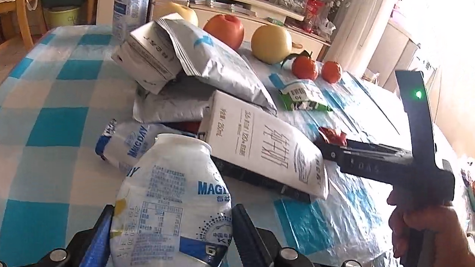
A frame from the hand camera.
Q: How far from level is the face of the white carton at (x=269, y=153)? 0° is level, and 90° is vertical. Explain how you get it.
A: Normal (right, down, forward): (0.57, -0.34, -0.75)
Up: (0.35, -0.70, -0.62)
Result: 26 degrees
